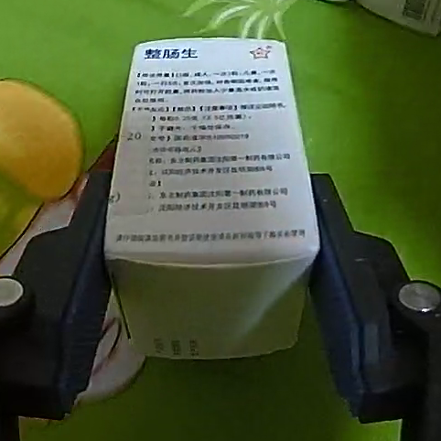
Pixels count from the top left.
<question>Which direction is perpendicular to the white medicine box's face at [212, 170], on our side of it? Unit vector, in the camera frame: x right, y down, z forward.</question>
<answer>[0.00, -0.42, -0.91]</answer>
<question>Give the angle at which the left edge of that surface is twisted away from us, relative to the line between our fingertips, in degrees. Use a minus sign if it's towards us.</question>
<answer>2</answer>
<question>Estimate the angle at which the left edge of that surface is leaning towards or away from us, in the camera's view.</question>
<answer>Away from us by 1 degree</answer>
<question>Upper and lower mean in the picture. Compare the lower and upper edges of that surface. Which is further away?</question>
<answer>The upper edge</answer>
